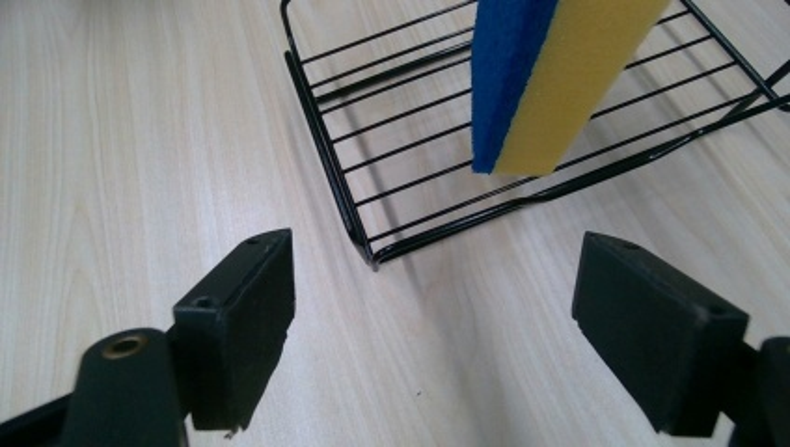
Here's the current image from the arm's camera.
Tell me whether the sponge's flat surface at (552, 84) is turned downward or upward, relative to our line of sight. Down
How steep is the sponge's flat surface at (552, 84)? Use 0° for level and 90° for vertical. 86 degrees
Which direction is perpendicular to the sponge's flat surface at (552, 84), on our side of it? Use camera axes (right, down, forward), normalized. (-0.06, 0.91, -0.41)
